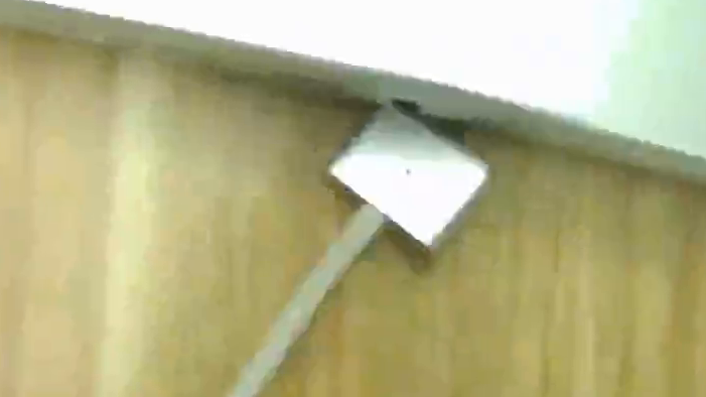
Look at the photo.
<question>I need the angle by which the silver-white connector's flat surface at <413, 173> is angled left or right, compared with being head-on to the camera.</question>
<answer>4 degrees right.</answer>
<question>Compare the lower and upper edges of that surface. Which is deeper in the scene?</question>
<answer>Upper.</answer>
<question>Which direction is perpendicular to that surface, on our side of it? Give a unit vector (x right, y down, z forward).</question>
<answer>x=0.01, y=-0.15, z=-0.99</answer>
